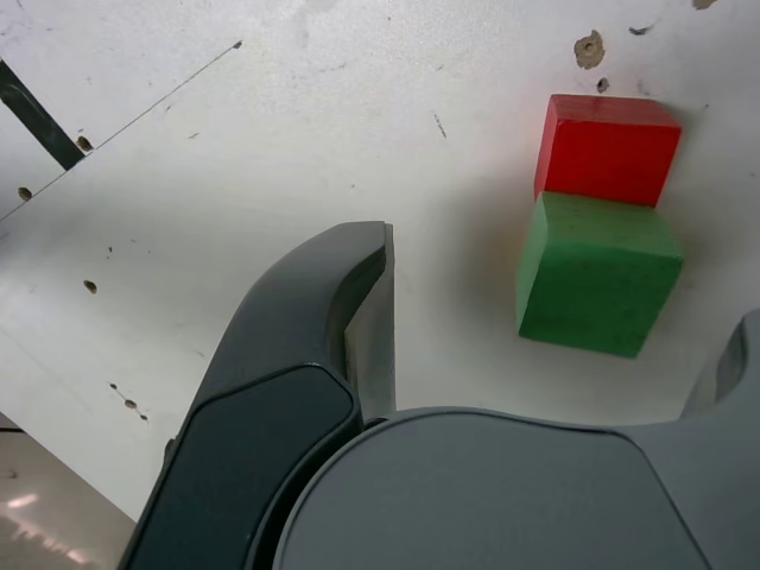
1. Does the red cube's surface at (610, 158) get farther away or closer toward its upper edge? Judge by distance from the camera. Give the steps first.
Normal (right, down, forward): (-0.23, 0.50, -0.83)
Result: closer
